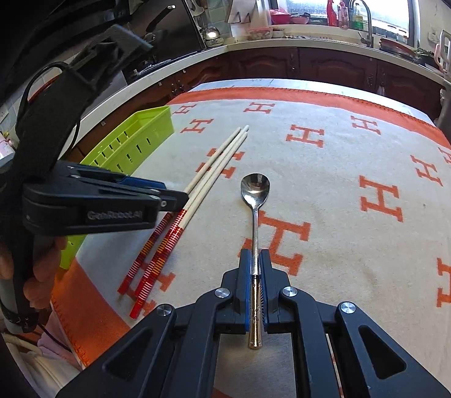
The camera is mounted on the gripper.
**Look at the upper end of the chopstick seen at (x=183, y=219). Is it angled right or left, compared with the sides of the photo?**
Right.

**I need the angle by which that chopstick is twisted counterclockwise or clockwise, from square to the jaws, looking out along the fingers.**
Clockwise by 30 degrees.

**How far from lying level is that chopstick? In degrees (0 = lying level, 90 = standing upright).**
0 degrees.

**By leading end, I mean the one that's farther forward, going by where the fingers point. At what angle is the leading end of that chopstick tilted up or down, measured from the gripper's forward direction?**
Up by 42 degrees.

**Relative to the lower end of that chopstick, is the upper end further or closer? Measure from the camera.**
Further.

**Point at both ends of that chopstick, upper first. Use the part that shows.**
(x=249, y=127) and (x=130, y=317)

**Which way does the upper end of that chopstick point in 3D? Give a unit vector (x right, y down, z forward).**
[0.44, -0.75, 0.50]

